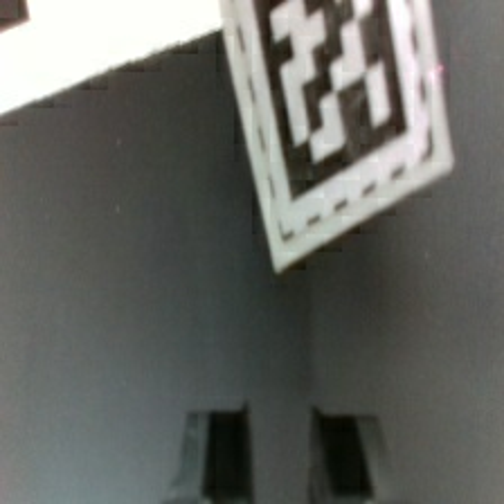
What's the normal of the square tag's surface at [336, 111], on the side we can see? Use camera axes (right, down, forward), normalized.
(0.01, 0.32, -0.95)

